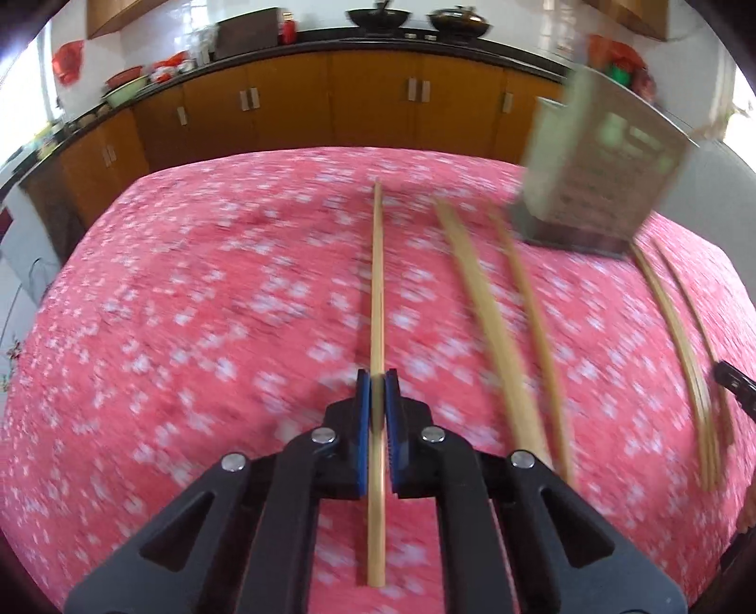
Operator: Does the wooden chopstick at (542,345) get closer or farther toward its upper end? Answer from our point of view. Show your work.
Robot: Ends: upper (491,206); lower (568,488)
Axis, lower to upper (right, down, forward): x=0.03, y=-0.80, z=0.60
Result: Farther.
